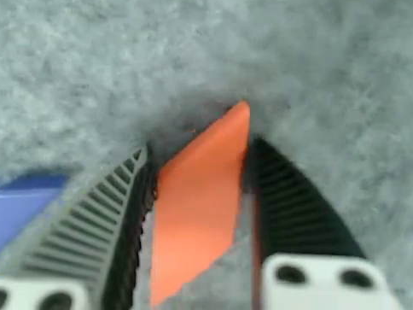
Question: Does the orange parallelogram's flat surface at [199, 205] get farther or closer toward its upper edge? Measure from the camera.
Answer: closer

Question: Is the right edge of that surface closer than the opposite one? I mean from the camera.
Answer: no

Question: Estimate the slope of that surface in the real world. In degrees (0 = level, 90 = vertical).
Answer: 4°

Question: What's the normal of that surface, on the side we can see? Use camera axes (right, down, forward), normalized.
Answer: (0.14, 0.54, -0.83)

